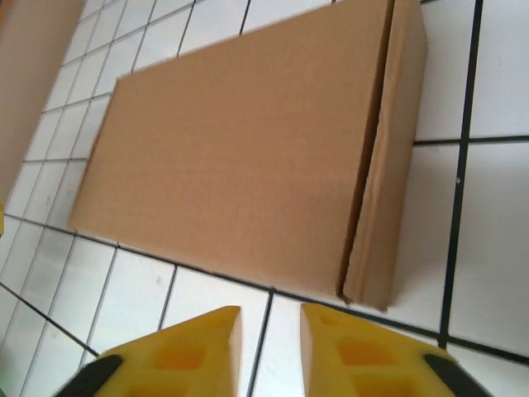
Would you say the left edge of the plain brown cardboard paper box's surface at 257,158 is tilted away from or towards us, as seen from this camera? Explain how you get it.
Normal (right, down, forward): x=-0.58, y=-0.29, z=-0.76
Result: Away.
